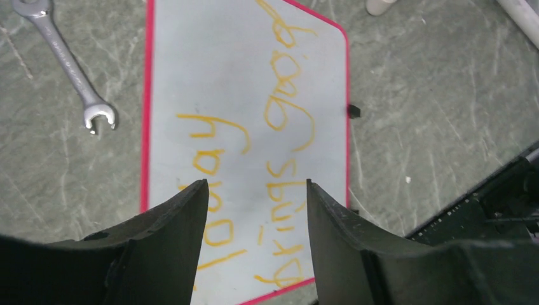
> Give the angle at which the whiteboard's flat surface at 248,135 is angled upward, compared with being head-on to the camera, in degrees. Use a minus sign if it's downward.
5
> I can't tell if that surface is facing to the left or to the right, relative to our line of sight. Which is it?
right
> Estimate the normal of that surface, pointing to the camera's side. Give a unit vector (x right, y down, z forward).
x=0.63, y=-0.02, z=-0.78
